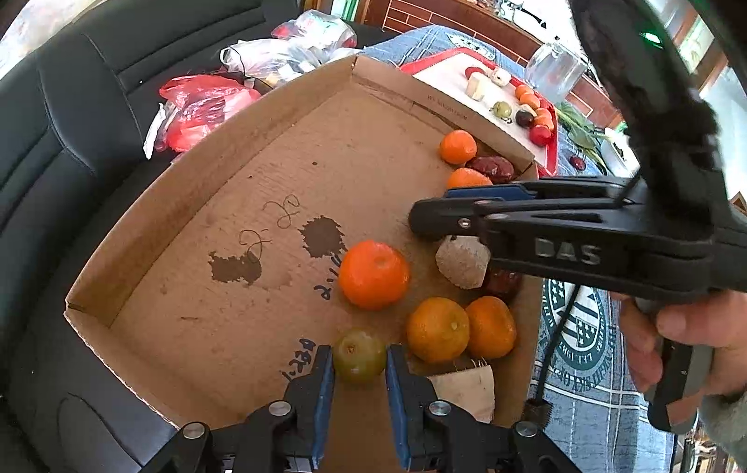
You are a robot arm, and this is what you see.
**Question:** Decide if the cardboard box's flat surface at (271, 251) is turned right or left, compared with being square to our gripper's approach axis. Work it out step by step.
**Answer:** Normal (right, down, forward): x=0.31, y=-0.52, z=-0.79
Fingers: x=-0.06, y=-0.12, z=0.99
Result: right

